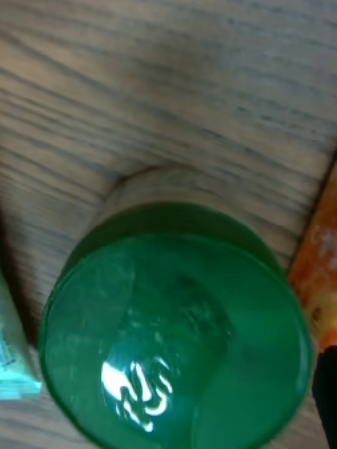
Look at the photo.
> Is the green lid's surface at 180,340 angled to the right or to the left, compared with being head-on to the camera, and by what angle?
To the right by 1 deg
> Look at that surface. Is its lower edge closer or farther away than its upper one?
Farther away
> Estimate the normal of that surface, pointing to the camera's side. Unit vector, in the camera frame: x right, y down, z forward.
x=0.00, y=0.25, z=-0.97
